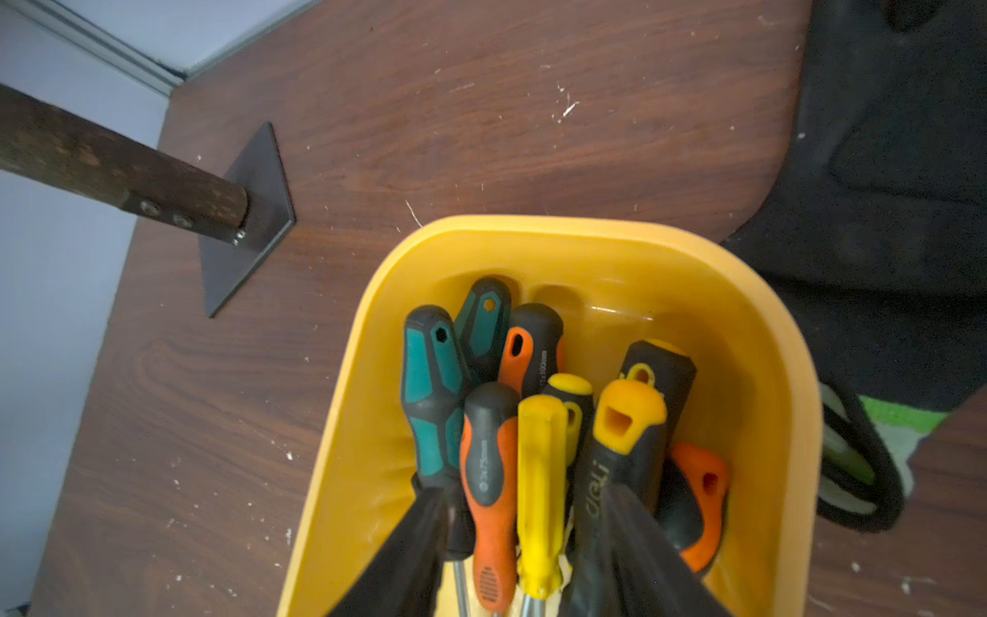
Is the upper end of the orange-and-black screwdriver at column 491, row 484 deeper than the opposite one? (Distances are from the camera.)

No.

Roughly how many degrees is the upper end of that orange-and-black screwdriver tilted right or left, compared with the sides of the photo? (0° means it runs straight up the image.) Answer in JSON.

{"direction": "left", "degrees": 2}

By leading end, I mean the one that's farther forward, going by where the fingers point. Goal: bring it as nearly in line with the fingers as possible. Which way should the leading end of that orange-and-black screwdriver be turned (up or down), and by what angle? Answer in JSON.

{"turn": "down", "degrees": 71}

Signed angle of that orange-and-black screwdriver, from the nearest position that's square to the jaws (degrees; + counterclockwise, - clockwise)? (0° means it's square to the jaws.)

2

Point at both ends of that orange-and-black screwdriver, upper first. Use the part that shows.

column 488, row 382 and column 496, row 613

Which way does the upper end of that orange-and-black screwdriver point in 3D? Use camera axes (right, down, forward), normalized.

x=-0.03, y=-0.99, z=-0.12

